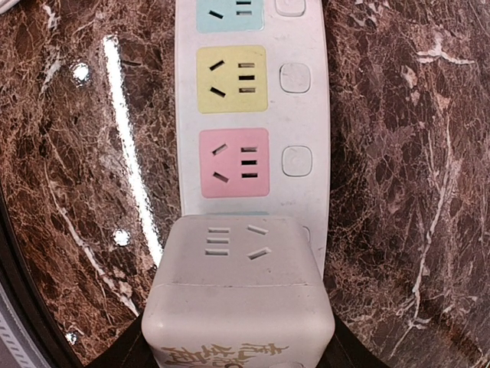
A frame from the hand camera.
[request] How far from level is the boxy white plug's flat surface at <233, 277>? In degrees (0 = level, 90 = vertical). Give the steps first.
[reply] Normal (right, down, forward): [0.04, -0.91, -0.42]
Up: [0.03, 0.18, -0.98]
Result: 76 deg
